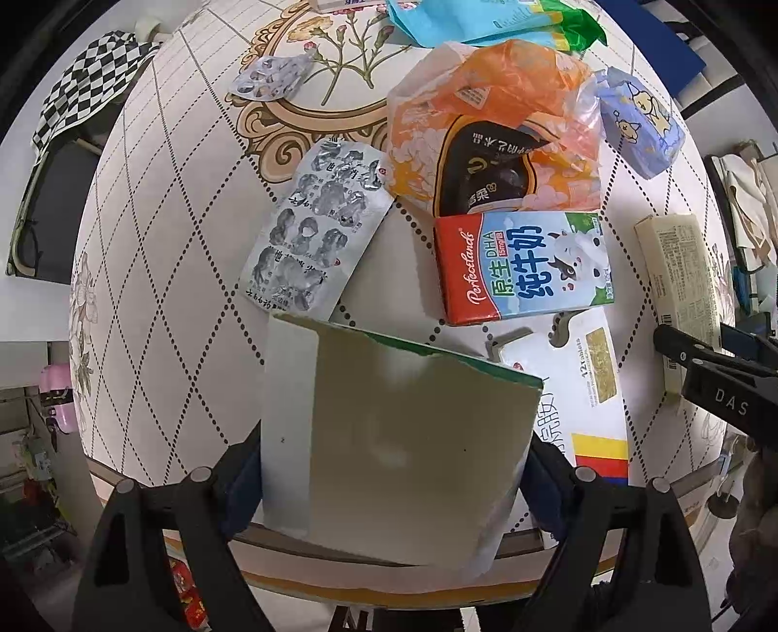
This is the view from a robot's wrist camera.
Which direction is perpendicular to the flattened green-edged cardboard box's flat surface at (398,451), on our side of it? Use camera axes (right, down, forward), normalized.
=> [-0.04, -0.06, -1.00]
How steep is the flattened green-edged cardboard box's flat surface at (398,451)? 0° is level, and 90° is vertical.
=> 2 deg.
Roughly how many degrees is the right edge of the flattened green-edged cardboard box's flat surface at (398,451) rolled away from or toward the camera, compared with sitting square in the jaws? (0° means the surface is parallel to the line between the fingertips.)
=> Toward by 2 deg.
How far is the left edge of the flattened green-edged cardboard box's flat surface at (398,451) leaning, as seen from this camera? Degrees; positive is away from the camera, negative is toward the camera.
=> 0
